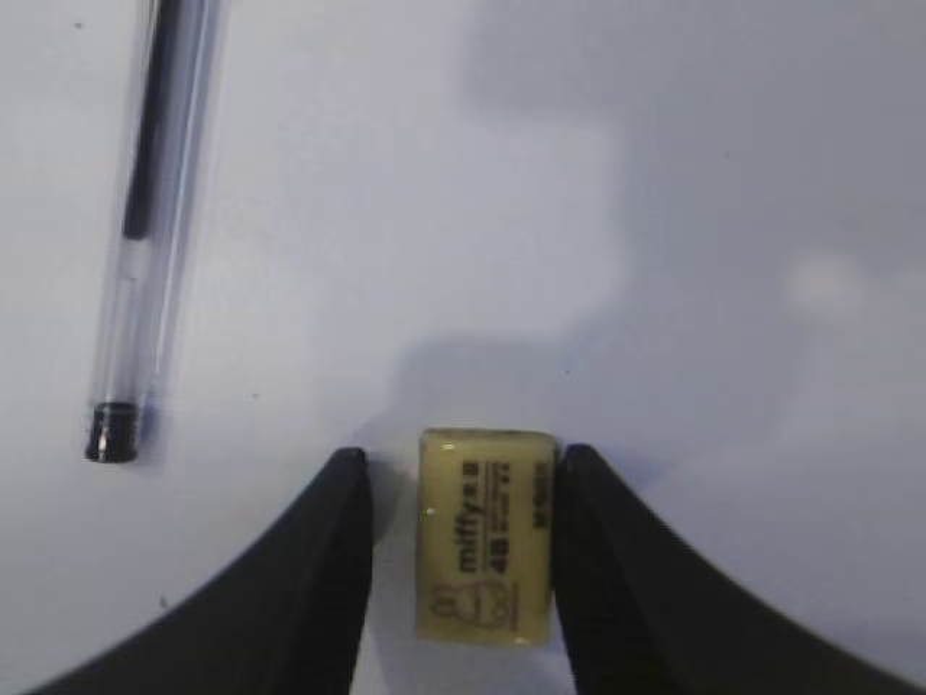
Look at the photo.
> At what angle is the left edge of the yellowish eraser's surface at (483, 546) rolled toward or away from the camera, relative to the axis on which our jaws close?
away from the camera by 6 deg
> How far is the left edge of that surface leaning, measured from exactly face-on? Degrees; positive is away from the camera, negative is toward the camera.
4
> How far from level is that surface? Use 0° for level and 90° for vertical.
4 deg
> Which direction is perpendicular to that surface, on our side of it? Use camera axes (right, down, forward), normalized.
x=-0.09, y=0.05, z=-0.99
